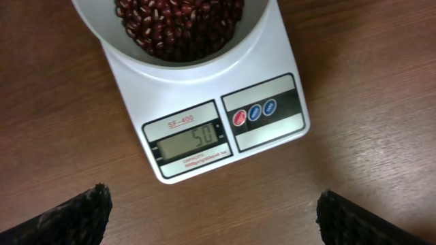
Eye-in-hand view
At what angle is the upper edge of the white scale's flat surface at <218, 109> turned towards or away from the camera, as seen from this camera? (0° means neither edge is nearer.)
7 deg towards
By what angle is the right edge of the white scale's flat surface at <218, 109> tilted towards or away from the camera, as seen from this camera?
6 deg away
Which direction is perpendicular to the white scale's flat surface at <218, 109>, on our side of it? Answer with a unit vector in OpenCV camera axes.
(0.11, 0.18, -0.98)
